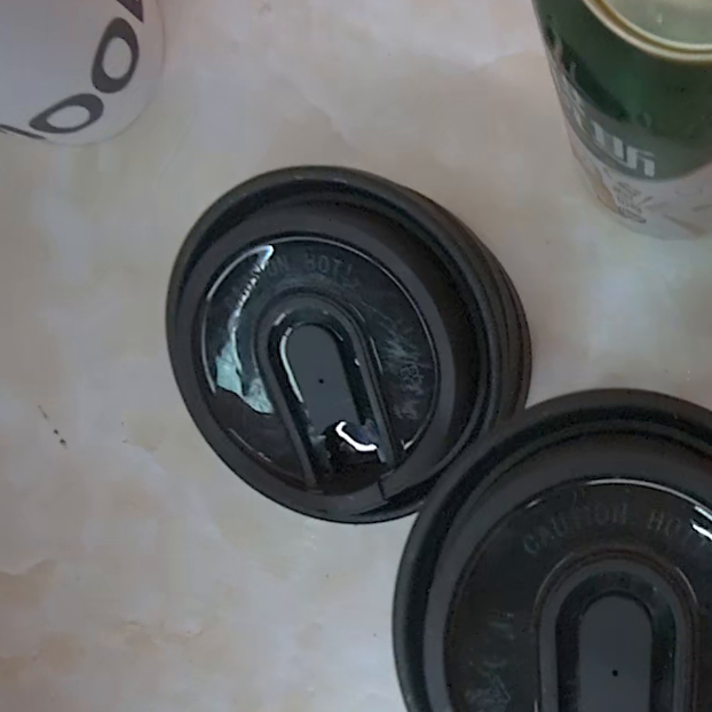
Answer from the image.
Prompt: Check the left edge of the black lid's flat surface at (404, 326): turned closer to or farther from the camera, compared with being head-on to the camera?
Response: Farther.

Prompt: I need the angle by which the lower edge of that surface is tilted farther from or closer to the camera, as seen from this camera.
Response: 7 degrees farther.

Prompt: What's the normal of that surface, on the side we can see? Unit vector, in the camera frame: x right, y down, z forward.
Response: x=-0.33, y=0.15, z=-0.93

